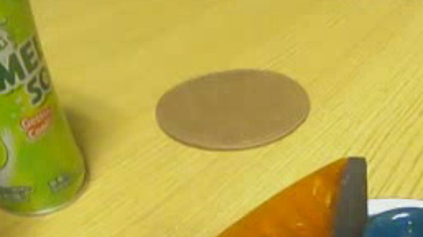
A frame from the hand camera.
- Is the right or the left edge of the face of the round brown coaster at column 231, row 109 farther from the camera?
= left
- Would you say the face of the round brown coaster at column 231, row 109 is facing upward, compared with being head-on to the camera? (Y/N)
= Y
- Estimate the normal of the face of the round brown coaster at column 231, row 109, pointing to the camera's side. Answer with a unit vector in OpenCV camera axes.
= [-0.12, -0.83, -0.55]
